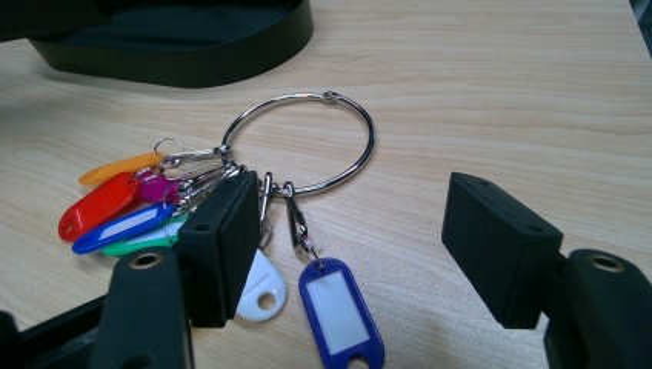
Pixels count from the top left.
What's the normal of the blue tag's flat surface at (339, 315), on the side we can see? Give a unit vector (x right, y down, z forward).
[-0.12, -0.65, -0.75]
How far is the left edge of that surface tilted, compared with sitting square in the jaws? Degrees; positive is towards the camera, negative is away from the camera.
-7
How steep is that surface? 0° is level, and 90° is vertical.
1°
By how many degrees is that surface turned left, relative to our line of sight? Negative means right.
5
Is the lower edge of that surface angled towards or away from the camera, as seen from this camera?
Towards
